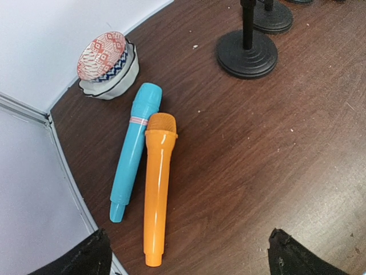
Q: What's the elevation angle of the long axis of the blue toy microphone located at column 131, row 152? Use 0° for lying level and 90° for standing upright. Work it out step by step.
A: Ends: upper column 151, row 83; lower column 115, row 222
Axis, lower to upper (right, down, forward): [0.25, -0.96, 0.09]
Up: [-0.26, -0.26, -0.93]
Result: 6 deg
